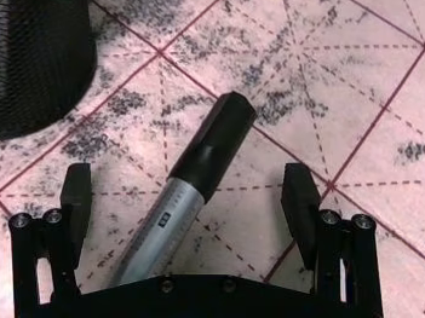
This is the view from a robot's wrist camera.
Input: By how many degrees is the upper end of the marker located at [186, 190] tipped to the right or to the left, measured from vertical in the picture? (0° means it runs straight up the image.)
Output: right by 32 degrees
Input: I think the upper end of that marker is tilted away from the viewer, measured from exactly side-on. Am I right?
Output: yep
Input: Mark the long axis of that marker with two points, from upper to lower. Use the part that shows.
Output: [244, 97] and [122, 294]
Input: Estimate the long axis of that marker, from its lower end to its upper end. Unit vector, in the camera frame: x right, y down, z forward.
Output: x=0.50, y=-0.80, z=0.33
